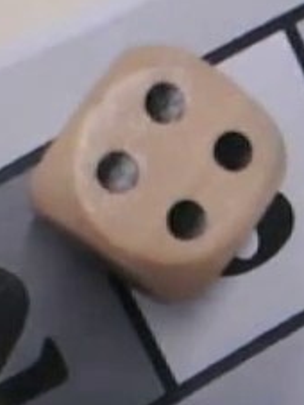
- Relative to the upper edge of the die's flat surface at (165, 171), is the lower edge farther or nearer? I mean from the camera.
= Nearer
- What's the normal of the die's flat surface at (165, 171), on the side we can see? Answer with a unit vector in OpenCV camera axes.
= [0.06, -0.15, -0.99]
